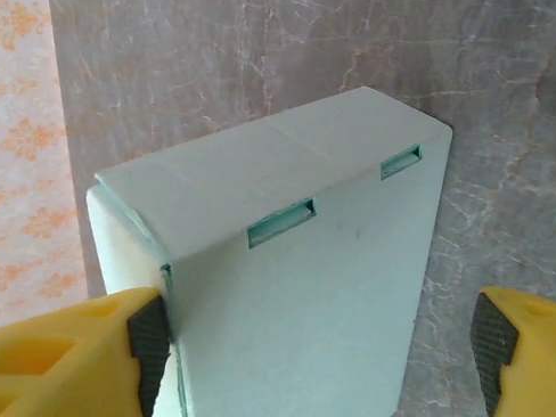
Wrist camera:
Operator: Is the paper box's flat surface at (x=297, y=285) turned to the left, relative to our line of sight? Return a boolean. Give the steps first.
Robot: Normal (right, down, forward): [0.62, 0.46, -0.64]
Result: false
